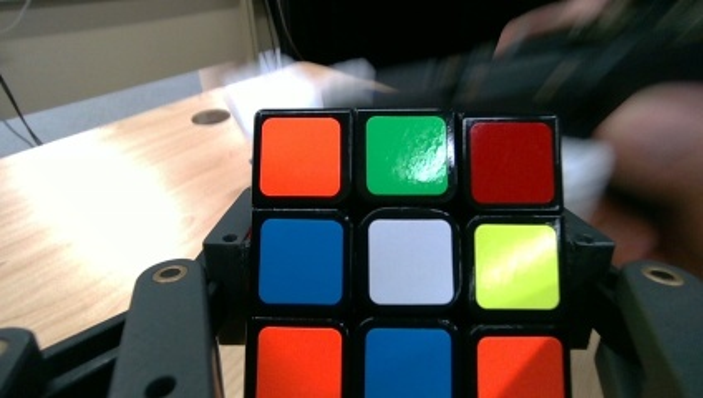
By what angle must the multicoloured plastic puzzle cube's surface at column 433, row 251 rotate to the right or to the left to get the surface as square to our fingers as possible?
Turn it to the right by 5 degrees.
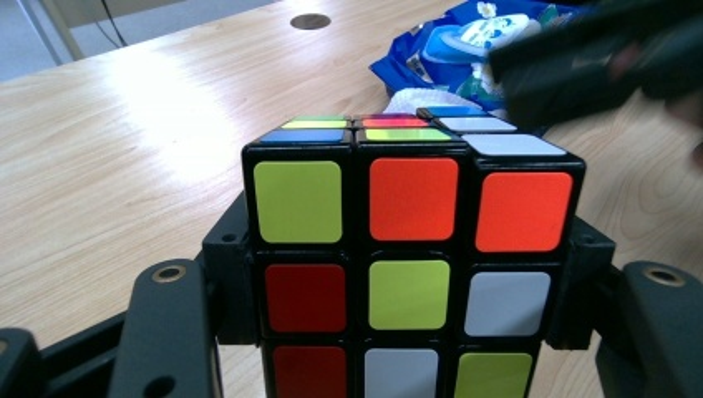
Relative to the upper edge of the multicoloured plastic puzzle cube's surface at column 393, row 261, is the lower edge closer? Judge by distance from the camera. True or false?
False.
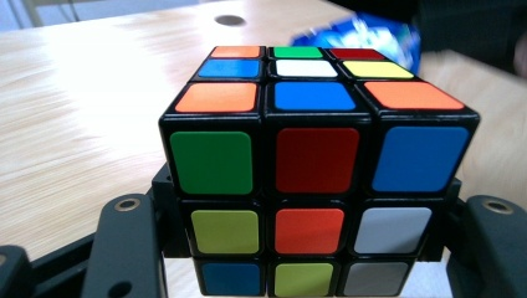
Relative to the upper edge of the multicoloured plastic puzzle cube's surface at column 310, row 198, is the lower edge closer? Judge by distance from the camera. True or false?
False.
